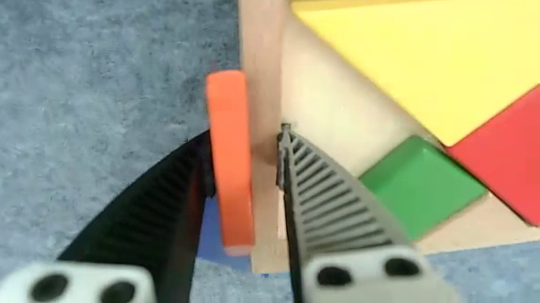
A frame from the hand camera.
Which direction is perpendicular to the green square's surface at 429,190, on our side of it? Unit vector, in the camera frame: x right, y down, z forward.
(0.03, 0.65, -0.76)
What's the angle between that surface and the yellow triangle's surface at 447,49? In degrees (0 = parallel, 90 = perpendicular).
5 deg
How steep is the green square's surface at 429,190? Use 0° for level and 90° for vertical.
3 deg
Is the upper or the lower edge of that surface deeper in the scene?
Lower
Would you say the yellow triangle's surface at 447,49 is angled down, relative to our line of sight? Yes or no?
Yes
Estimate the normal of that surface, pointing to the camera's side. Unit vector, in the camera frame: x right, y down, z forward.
(0.05, 0.71, -0.70)
